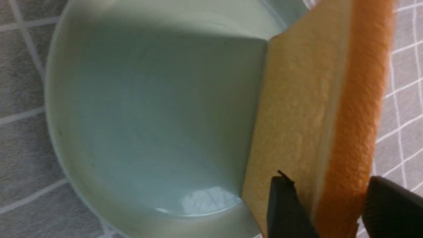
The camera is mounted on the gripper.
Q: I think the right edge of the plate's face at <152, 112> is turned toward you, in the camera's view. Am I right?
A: no
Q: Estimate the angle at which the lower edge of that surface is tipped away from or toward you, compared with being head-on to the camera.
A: 6° away
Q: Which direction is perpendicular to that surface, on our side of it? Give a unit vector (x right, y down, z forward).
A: (0.50, 0.11, -0.86)
